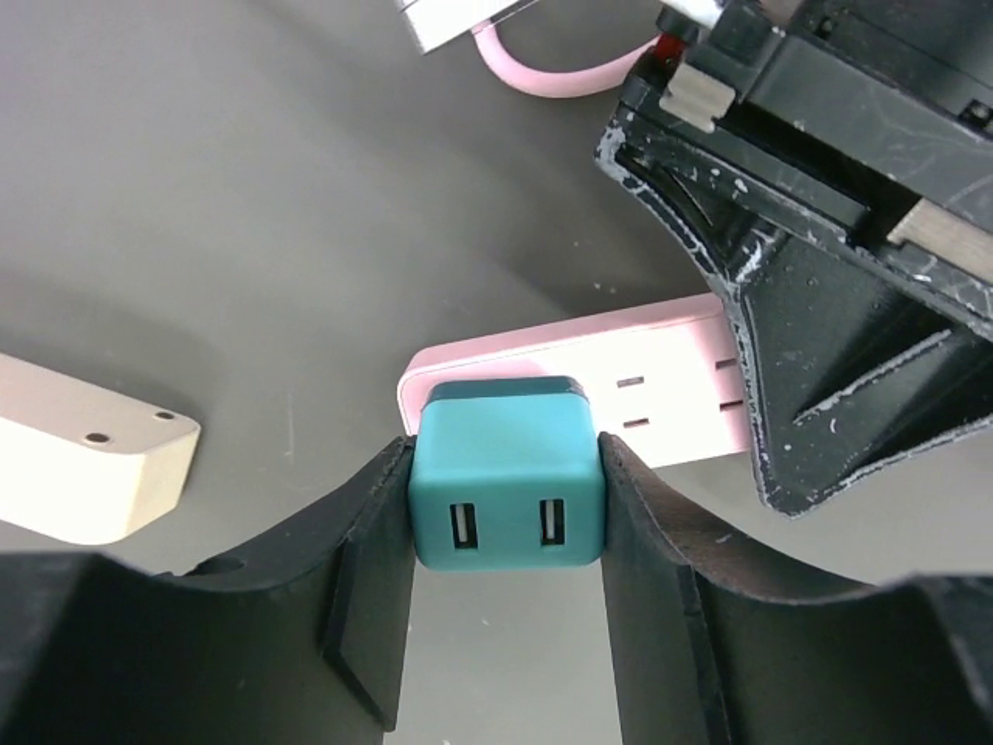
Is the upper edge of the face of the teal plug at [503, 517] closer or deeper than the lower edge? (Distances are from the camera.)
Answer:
closer
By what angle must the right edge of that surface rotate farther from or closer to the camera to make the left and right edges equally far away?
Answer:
turn it 2 degrees farther from the camera
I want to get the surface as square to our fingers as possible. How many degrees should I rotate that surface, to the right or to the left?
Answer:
0 degrees
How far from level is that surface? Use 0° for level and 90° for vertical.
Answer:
13 degrees
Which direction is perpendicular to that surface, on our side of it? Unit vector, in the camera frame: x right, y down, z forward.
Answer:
(-0.04, 0.30, -0.95)
